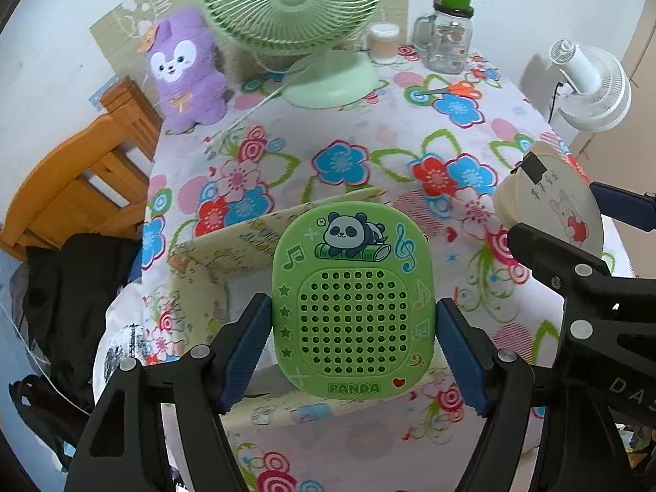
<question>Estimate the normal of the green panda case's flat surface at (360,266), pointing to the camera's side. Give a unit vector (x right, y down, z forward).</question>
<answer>x=-0.11, y=-0.14, z=-0.98</answer>
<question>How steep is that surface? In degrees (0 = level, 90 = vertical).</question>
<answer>13 degrees</answer>
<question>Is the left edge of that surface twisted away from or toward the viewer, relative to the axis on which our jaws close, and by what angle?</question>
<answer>2 degrees away</answer>
